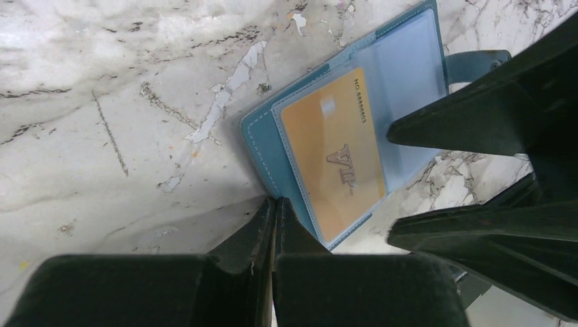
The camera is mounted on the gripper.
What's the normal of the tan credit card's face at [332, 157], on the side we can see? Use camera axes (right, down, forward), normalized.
x=0.55, y=0.20, z=-0.81

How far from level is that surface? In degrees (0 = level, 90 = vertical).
0°

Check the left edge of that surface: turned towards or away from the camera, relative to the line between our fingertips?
Towards the camera

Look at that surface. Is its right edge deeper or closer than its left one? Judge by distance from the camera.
Deeper

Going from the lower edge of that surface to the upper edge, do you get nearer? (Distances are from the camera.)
Yes

